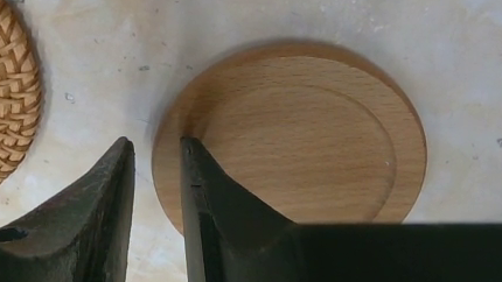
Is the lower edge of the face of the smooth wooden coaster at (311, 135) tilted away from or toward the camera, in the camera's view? Away.
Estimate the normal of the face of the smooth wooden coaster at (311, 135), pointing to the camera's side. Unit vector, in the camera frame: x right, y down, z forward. [0.04, 0.53, -0.84]
